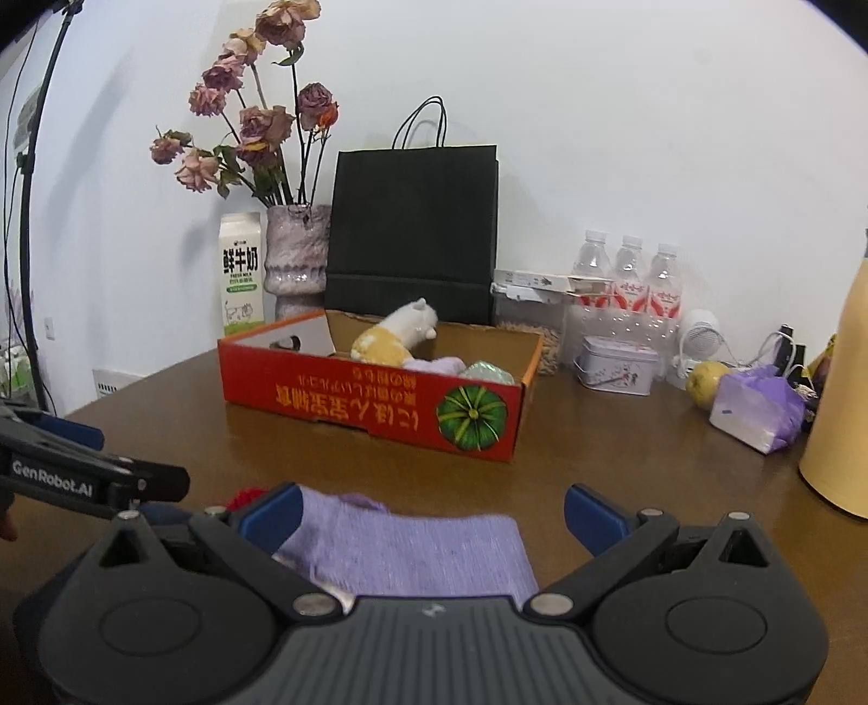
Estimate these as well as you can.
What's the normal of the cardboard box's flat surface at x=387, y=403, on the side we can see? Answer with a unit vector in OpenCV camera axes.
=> (-0.31, 0.27, -0.91)
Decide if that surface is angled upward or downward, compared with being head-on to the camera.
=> Downward.
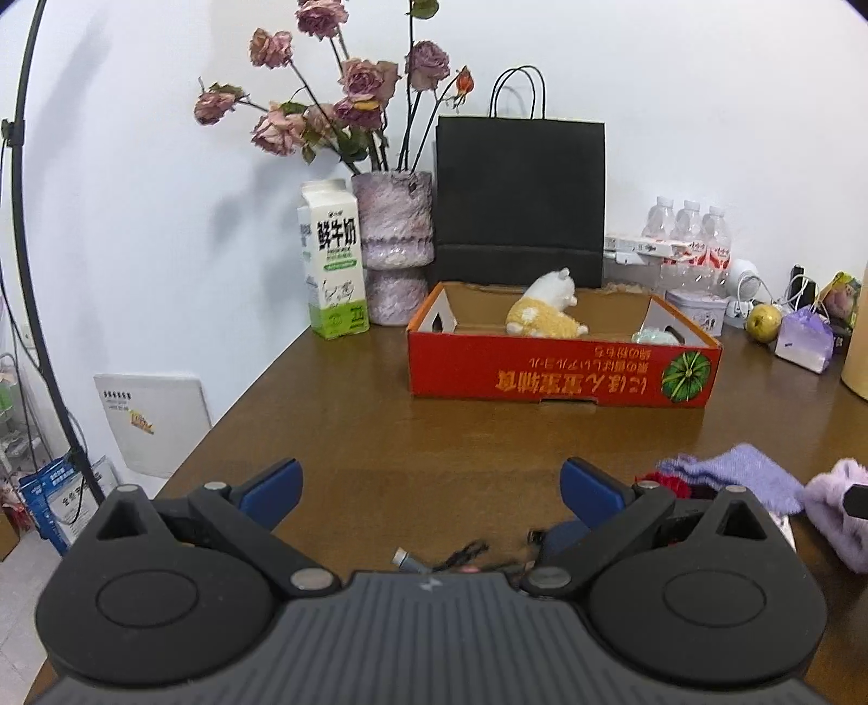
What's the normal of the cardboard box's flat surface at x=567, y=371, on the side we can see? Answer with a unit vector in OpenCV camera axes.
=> (-0.16, 0.41, -0.90)
